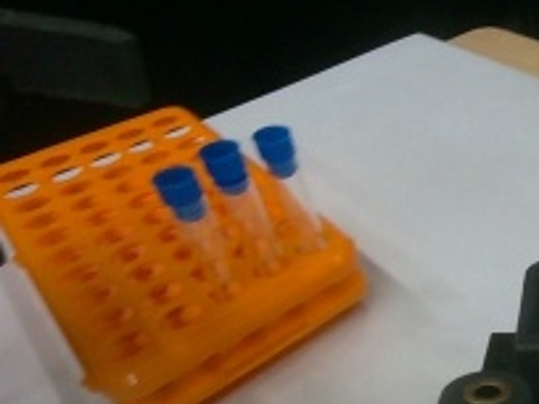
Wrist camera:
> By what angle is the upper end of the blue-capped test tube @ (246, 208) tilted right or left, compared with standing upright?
1 degree right
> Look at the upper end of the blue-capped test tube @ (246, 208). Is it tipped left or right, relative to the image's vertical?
Left
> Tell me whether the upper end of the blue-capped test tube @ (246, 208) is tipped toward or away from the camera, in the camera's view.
Toward
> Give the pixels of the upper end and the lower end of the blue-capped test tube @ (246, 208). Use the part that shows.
(215, 142) and (276, 271)
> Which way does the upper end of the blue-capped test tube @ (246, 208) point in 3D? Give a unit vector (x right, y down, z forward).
[-0.27, -0.73, -0.63]
